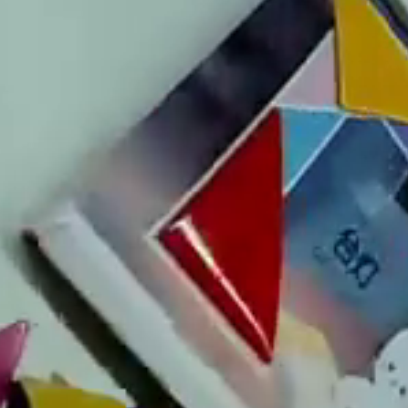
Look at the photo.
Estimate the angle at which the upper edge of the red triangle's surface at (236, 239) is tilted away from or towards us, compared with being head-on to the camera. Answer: Away from us by 2°
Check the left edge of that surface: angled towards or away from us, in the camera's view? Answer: Towards us
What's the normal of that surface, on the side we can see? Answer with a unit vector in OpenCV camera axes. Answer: x=0.41, y=-0.08, z=-0.91
